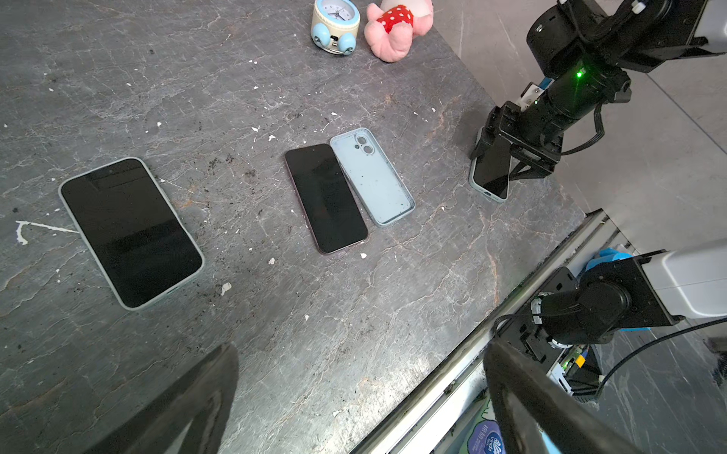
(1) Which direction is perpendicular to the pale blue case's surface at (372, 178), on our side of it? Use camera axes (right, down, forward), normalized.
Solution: [0.29, -0.38, -0.88]
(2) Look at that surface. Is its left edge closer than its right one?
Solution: Yes
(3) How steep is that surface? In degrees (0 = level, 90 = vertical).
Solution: 1 deg
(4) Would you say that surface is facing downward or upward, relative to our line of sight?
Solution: Up
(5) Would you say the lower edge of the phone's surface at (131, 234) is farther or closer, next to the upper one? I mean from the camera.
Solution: Closer
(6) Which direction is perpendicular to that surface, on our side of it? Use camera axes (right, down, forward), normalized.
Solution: [0.30, -0.37, -0.88]
